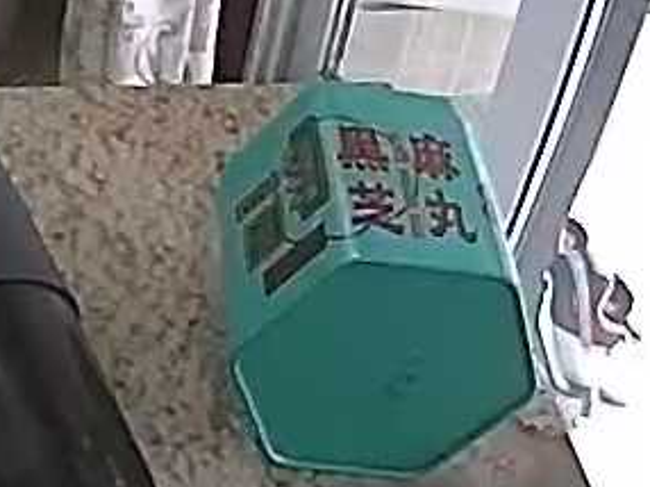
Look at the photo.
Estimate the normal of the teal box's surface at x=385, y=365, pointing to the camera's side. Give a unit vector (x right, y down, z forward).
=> (0.13, 0.66, -0.74)
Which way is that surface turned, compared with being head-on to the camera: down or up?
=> Down
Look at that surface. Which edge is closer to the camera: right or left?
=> The left edge
